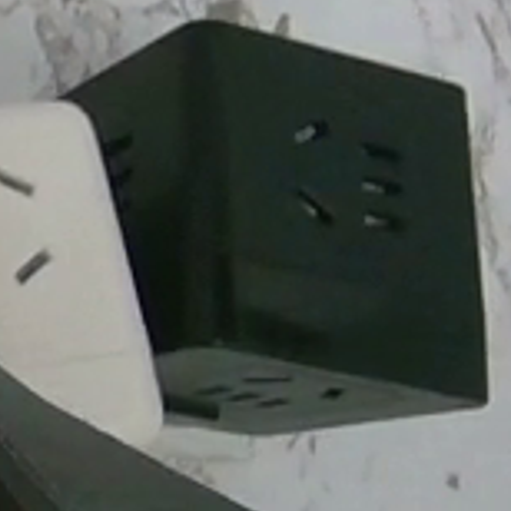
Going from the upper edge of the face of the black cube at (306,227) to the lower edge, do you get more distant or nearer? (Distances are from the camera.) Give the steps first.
Normal (right, down, forward): [0.64, -0.23, -0.73]
Result: Nearer
